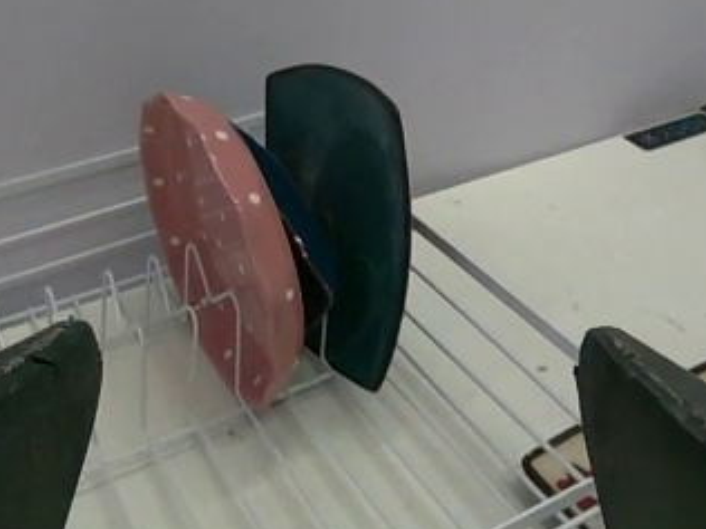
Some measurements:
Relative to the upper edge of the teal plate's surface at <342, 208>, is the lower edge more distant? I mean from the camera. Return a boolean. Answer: True
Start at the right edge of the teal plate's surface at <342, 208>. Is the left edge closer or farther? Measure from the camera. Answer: Farther.
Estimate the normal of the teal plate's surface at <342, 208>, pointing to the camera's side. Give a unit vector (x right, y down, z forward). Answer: (-0.89, 0.11, -0.44)
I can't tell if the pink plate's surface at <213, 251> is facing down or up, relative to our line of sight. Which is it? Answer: Down.
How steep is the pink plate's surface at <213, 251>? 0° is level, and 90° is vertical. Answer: 90°.
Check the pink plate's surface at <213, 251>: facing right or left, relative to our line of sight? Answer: Left.
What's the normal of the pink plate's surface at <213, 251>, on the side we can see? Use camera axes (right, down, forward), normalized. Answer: (-0.87, 0.31, -0.40)
